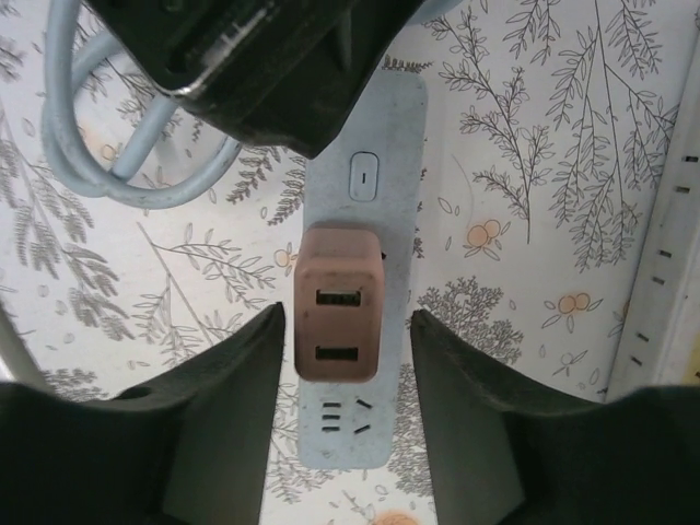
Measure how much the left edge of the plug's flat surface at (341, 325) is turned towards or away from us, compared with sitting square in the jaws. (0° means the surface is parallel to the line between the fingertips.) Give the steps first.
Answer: Normal (right, down, forward): (0.04, 0.23, -0.97)
Line between the fingertips: (1.00, 0.00, -0.01)
Result: 3 degrees towards.
